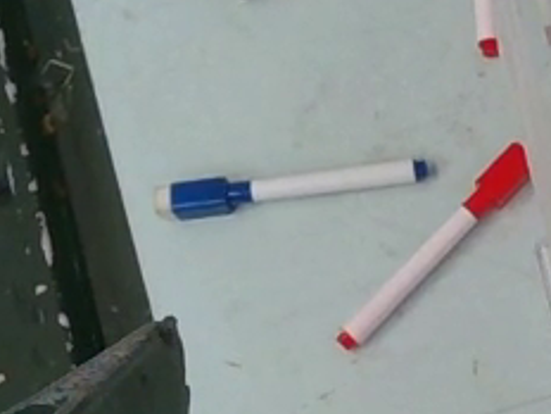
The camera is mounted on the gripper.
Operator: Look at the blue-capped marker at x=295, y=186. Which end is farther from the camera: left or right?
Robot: left
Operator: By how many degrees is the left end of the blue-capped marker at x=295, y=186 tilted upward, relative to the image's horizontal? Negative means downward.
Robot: -7
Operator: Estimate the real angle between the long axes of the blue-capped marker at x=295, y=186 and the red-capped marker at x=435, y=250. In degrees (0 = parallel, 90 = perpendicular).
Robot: 40°
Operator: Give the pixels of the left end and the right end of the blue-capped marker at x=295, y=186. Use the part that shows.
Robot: x=155, y=204 and x=431, y=169
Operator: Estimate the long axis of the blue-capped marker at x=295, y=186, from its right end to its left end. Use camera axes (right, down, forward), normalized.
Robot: x=-0.98, y=0.13, z=0.18
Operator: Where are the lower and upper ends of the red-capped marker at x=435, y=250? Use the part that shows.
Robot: x=342, y=347 and x=529, y=153
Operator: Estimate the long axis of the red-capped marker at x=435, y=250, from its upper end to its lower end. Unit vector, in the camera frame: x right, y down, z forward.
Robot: x=-0.70, y=0.71, z=-0.03
